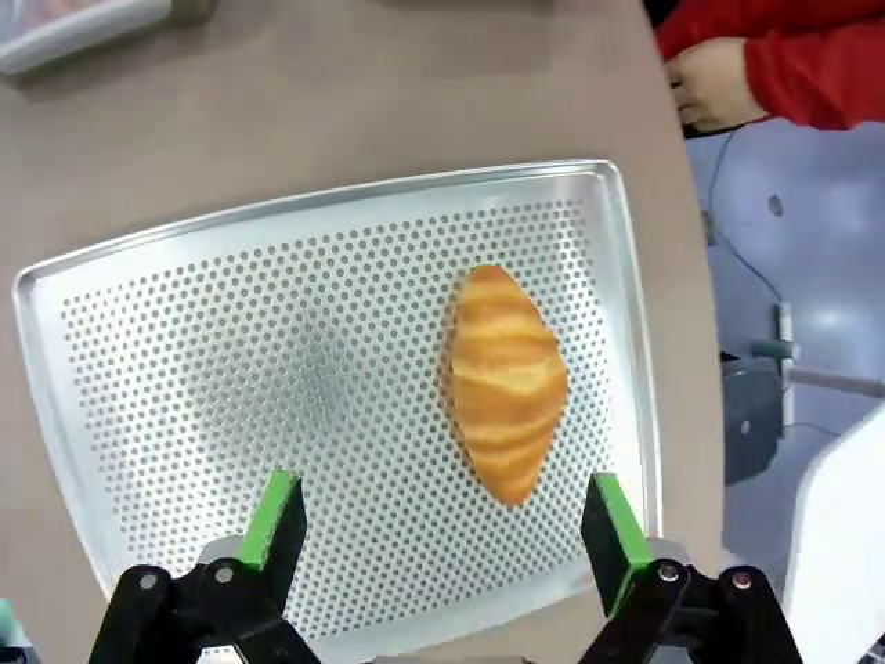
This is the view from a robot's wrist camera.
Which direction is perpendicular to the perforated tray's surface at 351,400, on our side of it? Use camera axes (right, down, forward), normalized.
x=0.25, y=0.05, z=-0.97

